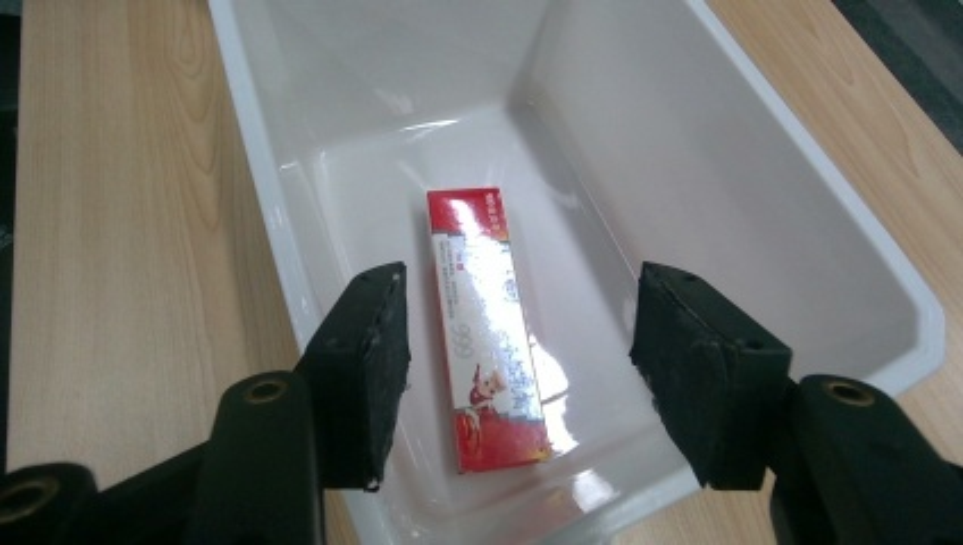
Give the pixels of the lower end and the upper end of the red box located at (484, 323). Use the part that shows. (507, 467) and (462, 186)
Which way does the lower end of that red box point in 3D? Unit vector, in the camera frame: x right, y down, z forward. (0.15, 0.92, -0.37)
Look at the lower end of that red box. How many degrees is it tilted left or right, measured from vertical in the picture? 9° right
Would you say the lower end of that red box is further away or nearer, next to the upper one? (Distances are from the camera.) nearer
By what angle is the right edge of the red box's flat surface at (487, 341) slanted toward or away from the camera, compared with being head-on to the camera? 7° away from the camera
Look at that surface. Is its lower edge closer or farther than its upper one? closer
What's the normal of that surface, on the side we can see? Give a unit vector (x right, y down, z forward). (0.11, -0.39, -0.91)
